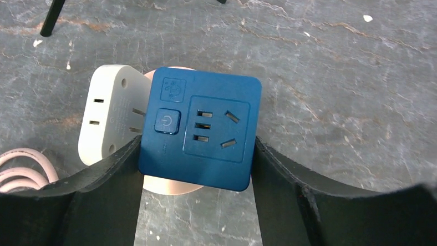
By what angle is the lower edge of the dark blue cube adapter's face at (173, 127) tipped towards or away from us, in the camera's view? Towards by 5 degrees.
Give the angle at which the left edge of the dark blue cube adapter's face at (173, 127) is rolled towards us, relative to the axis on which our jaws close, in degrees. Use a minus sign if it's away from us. -6
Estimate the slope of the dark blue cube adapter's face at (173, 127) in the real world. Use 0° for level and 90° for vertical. 2 degrees.
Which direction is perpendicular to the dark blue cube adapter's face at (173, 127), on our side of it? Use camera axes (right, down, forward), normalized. [-0.04, -0.11, -0.99]
